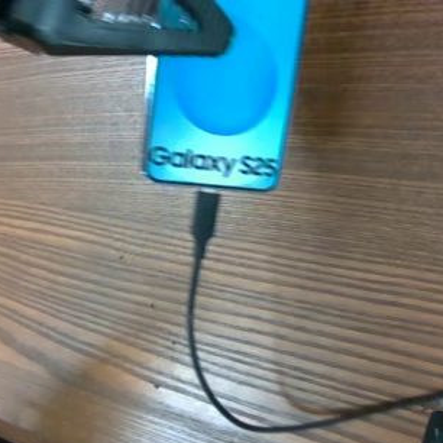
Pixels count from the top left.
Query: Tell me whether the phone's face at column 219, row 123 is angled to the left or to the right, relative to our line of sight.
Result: right
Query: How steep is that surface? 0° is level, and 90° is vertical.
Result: 39°
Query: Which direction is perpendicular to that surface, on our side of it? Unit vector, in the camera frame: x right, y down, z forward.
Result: (0.21, 0.09, -0.97)
